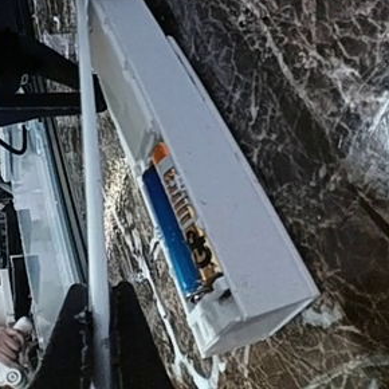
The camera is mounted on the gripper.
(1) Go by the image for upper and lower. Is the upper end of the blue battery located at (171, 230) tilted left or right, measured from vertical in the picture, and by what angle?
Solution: 20° left
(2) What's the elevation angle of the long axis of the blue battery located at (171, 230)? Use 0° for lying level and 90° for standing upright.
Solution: 2°
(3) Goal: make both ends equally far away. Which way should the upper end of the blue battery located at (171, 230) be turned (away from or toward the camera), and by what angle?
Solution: turn it 30° toward the camera
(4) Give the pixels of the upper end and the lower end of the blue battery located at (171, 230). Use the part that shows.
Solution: (147, 168) and (194, 293)
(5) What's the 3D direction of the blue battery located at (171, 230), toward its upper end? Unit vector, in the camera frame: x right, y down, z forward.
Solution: x=-0.34, y=-0.77, z=0.54
